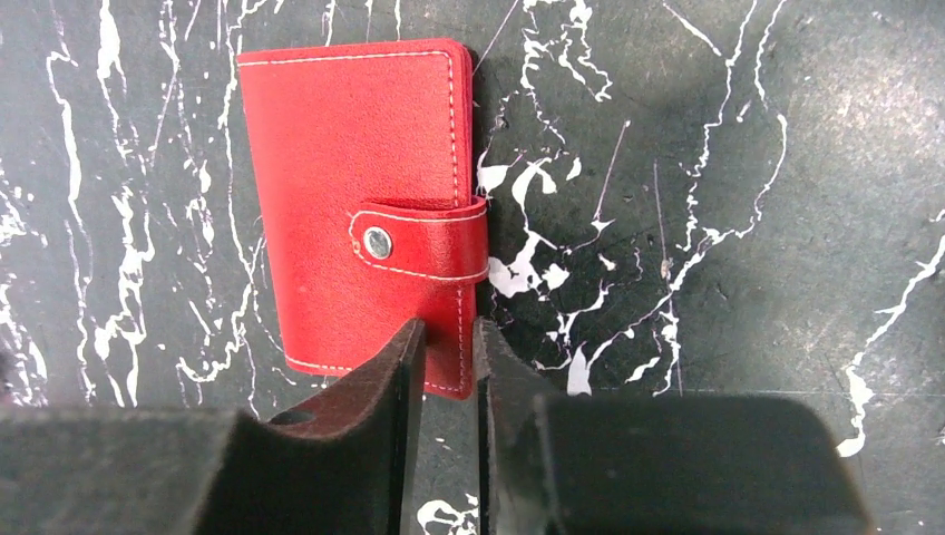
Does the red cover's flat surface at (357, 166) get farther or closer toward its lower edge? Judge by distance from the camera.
Farther.
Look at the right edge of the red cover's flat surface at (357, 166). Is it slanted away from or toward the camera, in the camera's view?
Toward.
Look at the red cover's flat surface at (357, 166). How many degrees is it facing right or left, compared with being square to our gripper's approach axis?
23° left.
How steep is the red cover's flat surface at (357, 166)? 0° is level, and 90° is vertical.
6°.
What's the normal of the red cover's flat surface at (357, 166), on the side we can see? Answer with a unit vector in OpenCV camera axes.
(-0.33, 0.31, -0.89)
